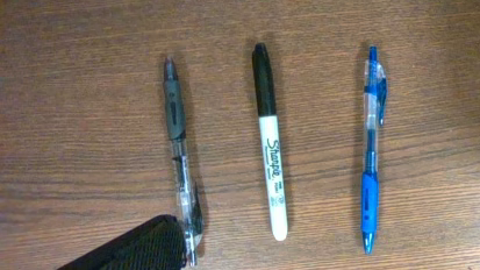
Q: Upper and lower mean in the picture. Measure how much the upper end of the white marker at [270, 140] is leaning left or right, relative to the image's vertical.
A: Left by 6 degrees.
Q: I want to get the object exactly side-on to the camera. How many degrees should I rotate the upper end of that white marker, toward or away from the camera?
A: Turn it away from the camera by 4 degrees.
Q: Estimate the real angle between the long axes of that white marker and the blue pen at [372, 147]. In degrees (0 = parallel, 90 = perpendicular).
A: 10 degrees.
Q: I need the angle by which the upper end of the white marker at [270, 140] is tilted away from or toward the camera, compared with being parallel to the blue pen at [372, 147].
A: Toward by 1 degree.
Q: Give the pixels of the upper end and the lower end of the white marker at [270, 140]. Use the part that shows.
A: [259, 43] and [281, 240]
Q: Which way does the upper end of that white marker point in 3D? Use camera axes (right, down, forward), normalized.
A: [-0.11, -0.99, -0.04]
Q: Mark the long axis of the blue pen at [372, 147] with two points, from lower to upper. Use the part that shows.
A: [366, 254] and [377, 47]
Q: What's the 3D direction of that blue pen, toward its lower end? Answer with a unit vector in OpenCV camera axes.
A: [-0.06, 1.00, 0.03]
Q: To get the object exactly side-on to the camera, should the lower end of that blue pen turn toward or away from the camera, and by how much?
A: Turn it toward the camera by 3 degrees.
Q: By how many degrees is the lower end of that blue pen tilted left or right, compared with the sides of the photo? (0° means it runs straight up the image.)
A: Left by 3 degrees.
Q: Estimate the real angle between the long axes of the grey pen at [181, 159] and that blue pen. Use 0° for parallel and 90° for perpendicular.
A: 12 degrees.
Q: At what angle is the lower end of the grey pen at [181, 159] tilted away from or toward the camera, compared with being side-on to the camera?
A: Away by 4 degrees.
